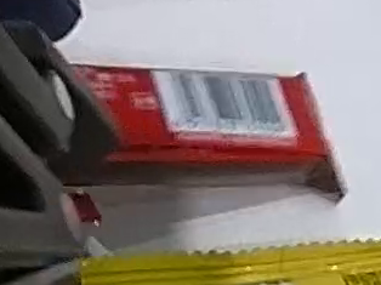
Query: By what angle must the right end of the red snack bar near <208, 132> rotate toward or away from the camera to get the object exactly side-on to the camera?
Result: Turn it toward the camera by 35°
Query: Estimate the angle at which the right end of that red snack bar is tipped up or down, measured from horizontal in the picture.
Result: Up by 1°
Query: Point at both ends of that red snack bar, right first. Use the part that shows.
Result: <345, 129> and <71, 136>
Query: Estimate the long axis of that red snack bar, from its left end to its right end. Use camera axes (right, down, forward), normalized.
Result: [0.84, -0.03, 0.54]
